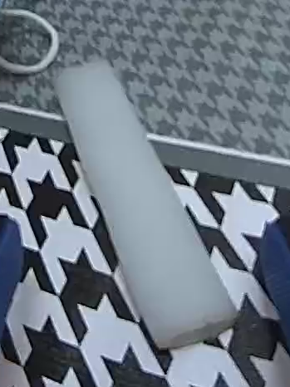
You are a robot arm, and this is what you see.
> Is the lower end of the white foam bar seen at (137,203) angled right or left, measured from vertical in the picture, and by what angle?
23° right
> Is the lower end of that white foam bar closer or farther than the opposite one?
closer
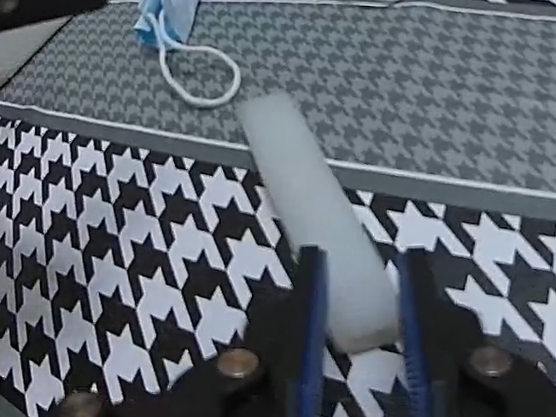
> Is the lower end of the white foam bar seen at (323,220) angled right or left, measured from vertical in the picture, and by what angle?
28° right
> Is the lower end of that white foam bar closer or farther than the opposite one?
closer
